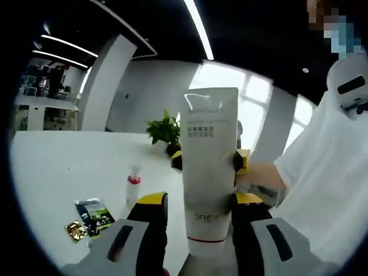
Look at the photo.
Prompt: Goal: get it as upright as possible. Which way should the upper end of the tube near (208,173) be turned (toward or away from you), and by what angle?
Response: 0°

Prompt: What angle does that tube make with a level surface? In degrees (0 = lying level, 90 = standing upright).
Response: 68°

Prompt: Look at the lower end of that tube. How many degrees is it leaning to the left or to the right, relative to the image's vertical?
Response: 0°

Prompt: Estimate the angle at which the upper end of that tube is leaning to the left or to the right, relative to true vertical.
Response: left by 22°

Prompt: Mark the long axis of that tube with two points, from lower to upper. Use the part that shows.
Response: (205,257) and (206,87)

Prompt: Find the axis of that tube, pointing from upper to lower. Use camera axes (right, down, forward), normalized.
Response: [0.01, 1.00, -0.02]

